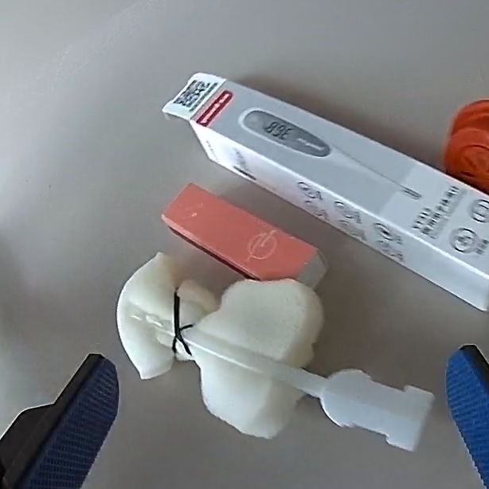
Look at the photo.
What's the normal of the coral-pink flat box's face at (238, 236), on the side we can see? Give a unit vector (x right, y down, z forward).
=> [-0.35, -0.43, -0.83]
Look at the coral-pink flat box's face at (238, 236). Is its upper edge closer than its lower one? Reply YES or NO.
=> NO
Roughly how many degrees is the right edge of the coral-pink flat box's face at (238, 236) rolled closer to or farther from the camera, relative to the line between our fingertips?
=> closer to the camera by 17 degrees
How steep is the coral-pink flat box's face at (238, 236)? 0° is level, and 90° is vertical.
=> 2 degrees
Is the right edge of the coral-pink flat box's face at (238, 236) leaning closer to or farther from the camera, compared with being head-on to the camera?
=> closer to the camera
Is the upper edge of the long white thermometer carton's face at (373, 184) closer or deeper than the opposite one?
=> deeper
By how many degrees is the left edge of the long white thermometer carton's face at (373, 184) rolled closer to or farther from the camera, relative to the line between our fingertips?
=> farther from the camera by 17 degrees
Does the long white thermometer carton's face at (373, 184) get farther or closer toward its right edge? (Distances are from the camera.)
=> closer
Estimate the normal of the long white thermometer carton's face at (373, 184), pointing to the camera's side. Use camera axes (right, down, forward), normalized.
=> [-0.36, -0.43, -0.83]
